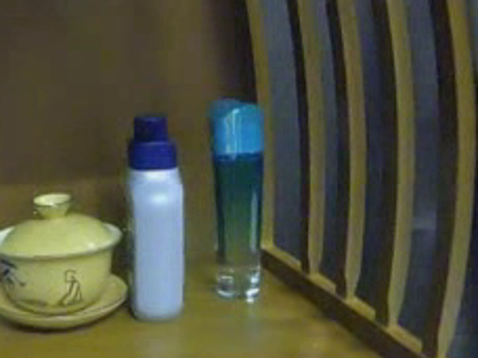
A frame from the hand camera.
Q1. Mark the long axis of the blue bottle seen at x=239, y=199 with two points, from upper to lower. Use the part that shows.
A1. x=236, y=99 and x=235, y=299

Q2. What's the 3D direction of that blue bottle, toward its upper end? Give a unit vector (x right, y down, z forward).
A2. [0.01, -0.98, -0.22]

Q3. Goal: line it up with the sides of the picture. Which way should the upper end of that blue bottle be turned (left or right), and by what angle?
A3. 0 degrees

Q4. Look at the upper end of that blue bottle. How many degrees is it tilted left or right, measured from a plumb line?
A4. Right by 1 degree

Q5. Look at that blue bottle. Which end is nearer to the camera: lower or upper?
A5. Upper

